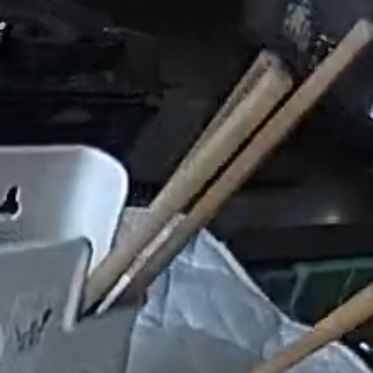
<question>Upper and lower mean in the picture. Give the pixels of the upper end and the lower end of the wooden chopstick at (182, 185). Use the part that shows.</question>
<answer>(283, 63) and (80, 307)</answer>
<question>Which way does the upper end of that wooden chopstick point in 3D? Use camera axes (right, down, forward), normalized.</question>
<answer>[0.48, -0.57, -0.67]</answer>
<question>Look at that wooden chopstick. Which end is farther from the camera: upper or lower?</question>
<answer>the lower end</answer>
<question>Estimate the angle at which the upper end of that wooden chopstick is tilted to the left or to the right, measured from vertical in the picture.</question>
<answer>40 degrees to the right</answer>
